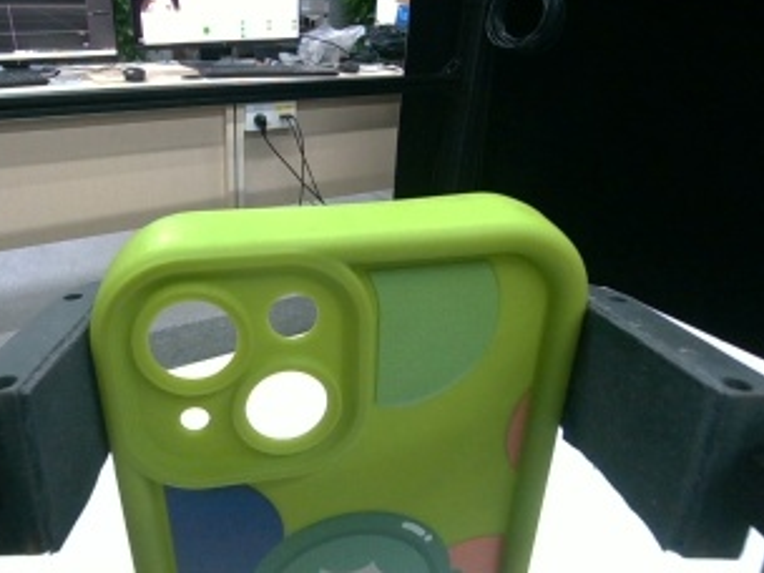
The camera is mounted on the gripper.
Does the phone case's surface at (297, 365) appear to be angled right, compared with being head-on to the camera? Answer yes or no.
Yes.

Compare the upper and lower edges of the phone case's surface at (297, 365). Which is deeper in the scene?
Lower.

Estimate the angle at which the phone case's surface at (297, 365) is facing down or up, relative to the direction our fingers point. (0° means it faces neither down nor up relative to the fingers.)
2 degrees down.

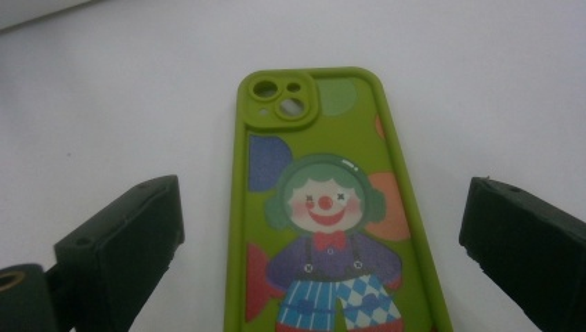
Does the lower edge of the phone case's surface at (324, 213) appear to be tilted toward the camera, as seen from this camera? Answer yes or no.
Yes.

